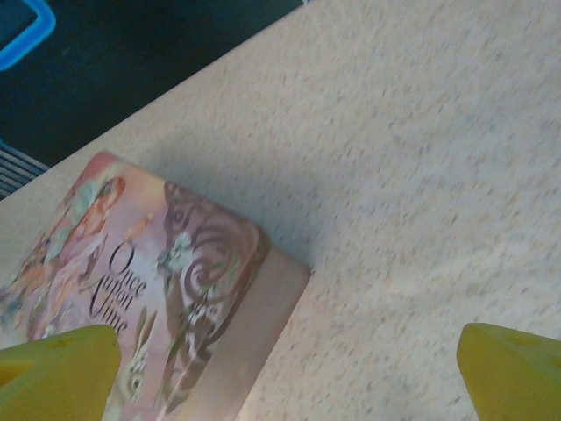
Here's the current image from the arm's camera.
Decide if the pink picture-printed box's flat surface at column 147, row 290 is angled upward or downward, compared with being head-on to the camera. Upward
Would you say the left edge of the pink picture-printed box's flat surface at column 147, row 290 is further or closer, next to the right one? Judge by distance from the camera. Further
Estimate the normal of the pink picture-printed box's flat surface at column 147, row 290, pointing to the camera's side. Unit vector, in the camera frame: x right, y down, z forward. x=-0.46, y=-0.41, z=-0.79
